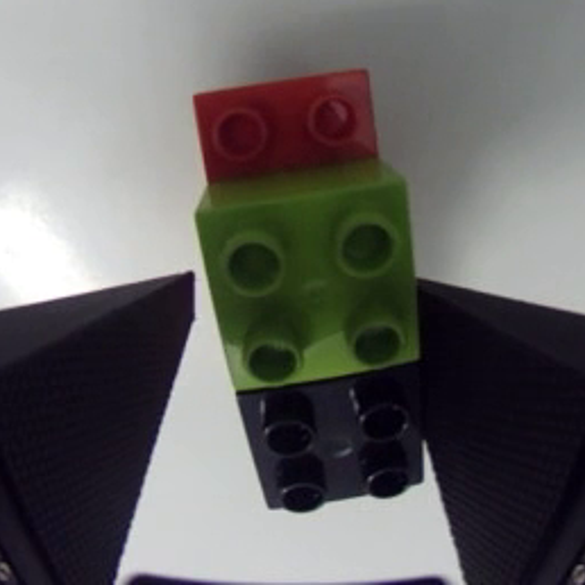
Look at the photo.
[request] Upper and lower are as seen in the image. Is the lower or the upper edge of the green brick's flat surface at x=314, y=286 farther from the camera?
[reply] lower
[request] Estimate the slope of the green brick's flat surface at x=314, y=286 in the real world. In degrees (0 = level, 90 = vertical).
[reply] 2°
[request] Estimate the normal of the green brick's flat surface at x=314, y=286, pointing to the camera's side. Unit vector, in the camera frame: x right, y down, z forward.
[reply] x=0.05, y=0.41, z=-0.91
